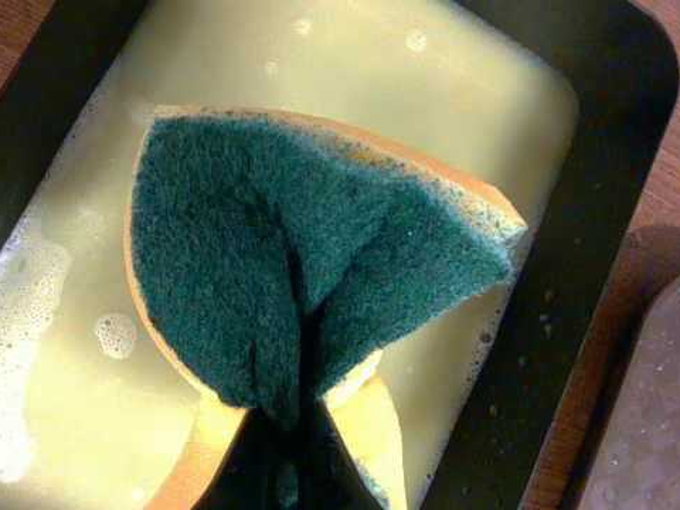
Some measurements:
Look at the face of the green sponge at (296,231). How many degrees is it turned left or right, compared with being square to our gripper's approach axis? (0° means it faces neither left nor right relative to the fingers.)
Left by 3°.
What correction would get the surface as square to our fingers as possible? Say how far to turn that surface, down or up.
Turn it down by 27°.
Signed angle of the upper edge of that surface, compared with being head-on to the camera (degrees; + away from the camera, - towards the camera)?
4
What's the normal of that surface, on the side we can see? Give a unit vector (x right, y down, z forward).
[0.06, -0.01, -1.00]
